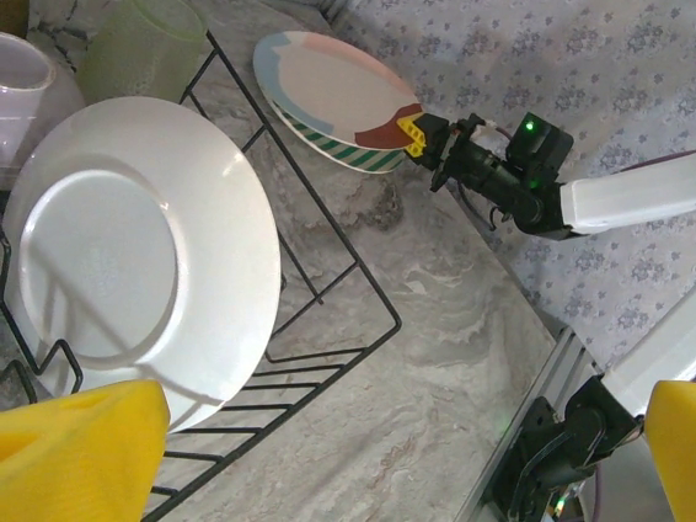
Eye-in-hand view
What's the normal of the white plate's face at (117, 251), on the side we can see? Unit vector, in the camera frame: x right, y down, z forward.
(-0.37, 0.06, -0.93)
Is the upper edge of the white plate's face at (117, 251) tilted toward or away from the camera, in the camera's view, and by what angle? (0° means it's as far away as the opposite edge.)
Toward the camera by 3°.
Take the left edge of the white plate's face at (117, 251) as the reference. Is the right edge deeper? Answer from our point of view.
No.
